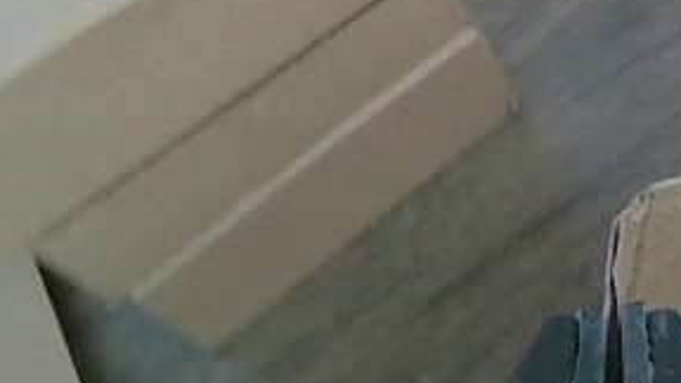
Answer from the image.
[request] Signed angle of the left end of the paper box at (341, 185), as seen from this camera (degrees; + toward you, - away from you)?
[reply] -5
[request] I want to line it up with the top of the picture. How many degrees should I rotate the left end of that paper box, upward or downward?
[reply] turn it 39° upward
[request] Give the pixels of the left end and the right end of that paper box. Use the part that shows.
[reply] (163, 331) and (498, 57)
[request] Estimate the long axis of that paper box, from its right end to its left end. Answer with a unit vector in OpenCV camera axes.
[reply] x=-0.77, y=0.64, z=0.09
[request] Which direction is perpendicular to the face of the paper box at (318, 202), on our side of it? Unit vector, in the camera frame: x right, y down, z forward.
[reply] x=0.45, y=0.63, z=-0.64
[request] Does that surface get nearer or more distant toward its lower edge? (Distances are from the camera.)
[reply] more distant
